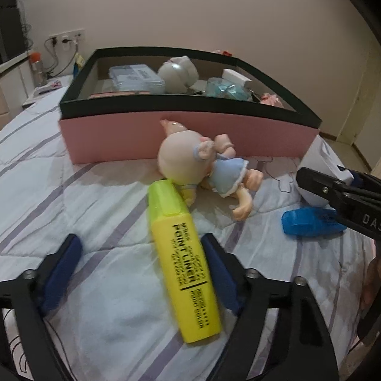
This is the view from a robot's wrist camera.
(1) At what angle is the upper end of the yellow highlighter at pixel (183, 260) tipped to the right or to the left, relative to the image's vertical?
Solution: 17 deg left
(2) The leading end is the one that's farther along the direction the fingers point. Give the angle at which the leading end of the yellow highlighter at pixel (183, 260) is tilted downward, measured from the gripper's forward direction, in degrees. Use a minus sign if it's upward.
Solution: -43
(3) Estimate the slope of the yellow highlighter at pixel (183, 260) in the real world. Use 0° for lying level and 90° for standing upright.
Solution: 7 deg
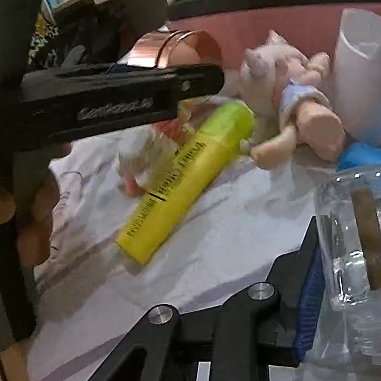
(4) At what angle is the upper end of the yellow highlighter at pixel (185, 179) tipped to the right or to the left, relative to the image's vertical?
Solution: 38 deg right
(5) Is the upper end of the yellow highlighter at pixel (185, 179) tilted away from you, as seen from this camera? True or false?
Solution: true
